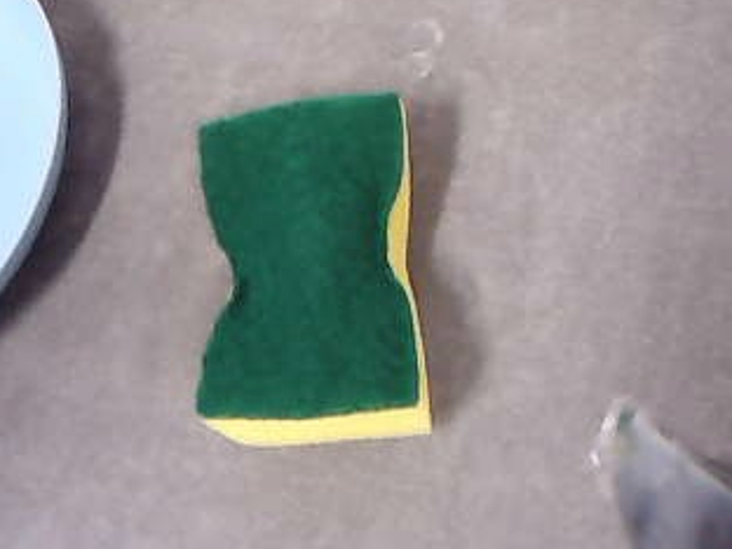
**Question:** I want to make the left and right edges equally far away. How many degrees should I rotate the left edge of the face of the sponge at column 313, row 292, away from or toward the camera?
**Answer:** turn it toward the camera by 14 degrees

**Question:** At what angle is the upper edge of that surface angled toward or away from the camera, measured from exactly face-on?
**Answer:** away from the camera by 18 degrees

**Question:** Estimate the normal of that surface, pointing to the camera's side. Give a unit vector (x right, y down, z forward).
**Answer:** x=-0.19, y=-0.31, z=-0.93

